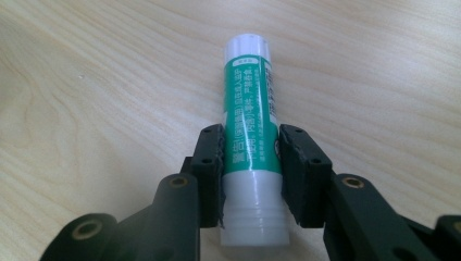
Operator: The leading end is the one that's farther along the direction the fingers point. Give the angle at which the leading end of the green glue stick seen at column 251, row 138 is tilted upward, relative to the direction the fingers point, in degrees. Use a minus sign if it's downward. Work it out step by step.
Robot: Ends: upper column 248, row 34; lower column 253, row 246
Axis, lower to upper (right, down, forward): [0.02, -0.91, 0.42]
Fingers: [-0.01, -0.31, 0.95]
Result: 47
